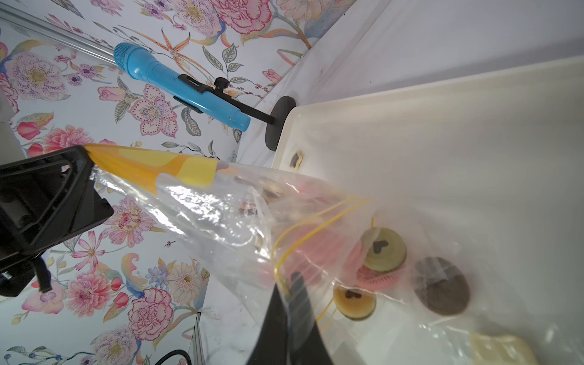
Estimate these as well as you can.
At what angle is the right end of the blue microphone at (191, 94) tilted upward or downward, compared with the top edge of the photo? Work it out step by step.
Ends: right (248, 127); left (114, 49)
Result: Downward by 30°

